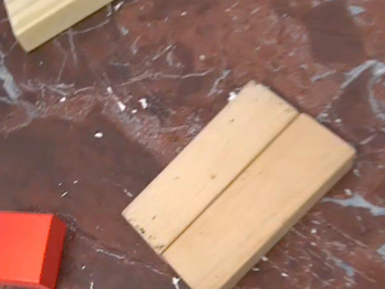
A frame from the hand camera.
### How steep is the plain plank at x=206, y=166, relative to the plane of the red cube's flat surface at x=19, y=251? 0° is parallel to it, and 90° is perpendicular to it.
0 degrees

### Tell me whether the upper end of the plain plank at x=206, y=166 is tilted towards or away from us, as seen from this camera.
away from us

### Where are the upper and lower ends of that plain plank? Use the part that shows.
x=277, y=89 and x=141, y=236

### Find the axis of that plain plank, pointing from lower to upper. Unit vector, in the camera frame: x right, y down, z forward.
[0.68, -0.70, 0.24]

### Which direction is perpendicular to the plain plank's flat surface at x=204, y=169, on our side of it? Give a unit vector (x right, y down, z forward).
[-0.18, -0.47, -0.86]

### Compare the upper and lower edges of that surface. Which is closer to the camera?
the lower edge

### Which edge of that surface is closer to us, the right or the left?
the right edge

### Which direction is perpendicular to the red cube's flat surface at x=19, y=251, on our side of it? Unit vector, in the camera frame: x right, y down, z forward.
[-0.17, -0.47, -0.87]

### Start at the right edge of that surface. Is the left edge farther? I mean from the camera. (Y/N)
Y

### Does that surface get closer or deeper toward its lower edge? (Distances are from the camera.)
closer

